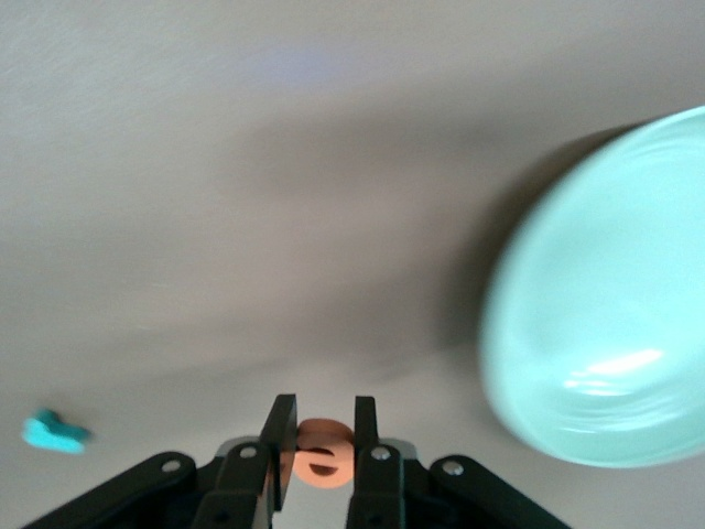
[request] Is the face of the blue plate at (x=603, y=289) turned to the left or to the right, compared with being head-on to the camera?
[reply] Right
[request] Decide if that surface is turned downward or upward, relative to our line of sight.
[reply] Down
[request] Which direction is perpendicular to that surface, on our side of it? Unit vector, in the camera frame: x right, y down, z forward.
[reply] [0.14, 0.36, -0.92]
